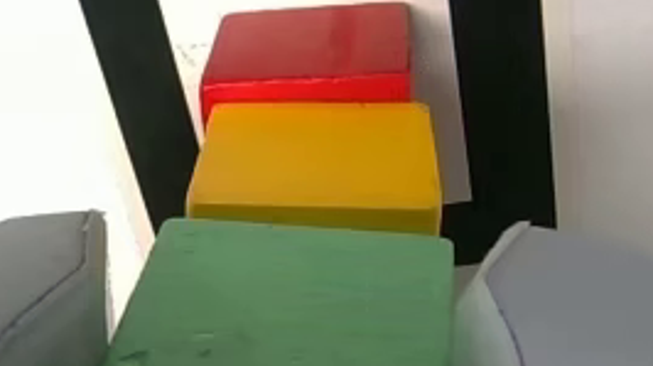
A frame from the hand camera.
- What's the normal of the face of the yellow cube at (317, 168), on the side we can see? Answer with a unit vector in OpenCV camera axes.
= [-0.02, -0.87, -0.50]
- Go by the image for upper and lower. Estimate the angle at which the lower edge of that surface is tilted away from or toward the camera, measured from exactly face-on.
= 61° toward
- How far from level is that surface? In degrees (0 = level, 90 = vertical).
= 88°
